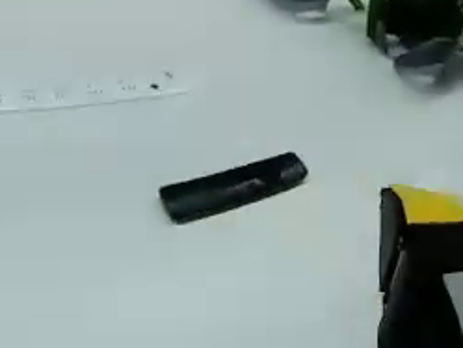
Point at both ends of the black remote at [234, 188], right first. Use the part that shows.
[304, 163] and [163, 209]
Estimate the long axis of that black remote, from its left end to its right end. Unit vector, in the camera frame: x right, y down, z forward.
[0.87, -0.27, 0.42]
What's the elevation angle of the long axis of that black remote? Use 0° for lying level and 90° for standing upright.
1°
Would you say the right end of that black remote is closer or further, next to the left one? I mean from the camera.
Further
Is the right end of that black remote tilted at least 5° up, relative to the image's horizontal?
Yes
